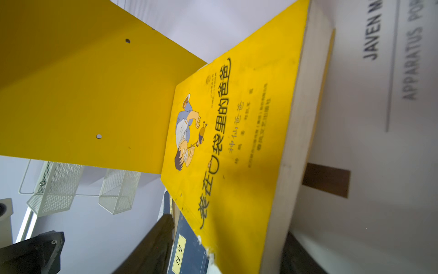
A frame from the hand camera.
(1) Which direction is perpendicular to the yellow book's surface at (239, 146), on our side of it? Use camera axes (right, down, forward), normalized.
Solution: [-0.84, -0.17, -0.52]
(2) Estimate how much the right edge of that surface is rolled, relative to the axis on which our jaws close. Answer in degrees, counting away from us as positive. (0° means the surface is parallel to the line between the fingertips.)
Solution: -58
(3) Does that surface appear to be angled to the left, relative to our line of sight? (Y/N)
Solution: Y
